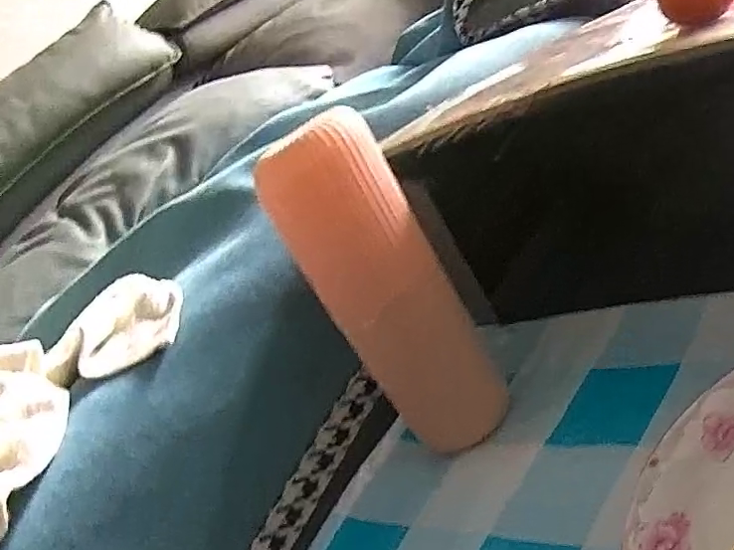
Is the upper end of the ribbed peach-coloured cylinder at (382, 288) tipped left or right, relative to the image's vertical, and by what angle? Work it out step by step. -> Ends: upper (295, 130); lower (479, 443)
Result: Left by 30°
